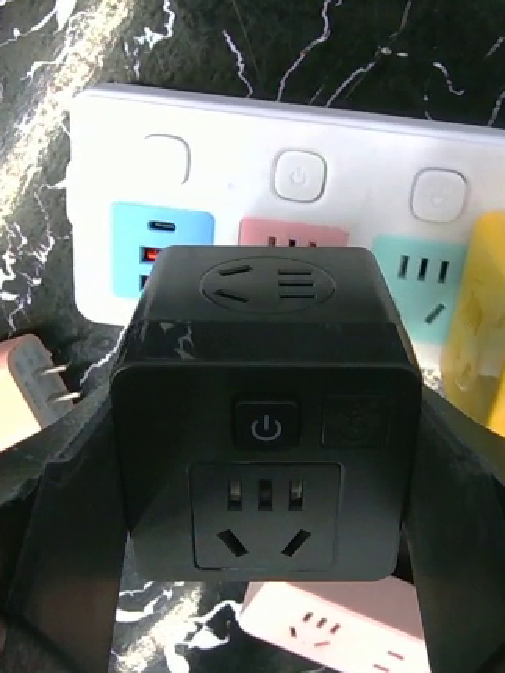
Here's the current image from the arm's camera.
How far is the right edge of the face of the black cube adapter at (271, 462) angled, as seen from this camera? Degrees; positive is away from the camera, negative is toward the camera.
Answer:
0
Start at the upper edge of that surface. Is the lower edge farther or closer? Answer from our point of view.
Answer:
Farther
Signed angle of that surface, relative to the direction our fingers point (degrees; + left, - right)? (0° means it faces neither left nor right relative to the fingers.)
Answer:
-1
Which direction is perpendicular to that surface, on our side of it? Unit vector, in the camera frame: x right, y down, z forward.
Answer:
x=-0.02, y=0.42, z=-0.91
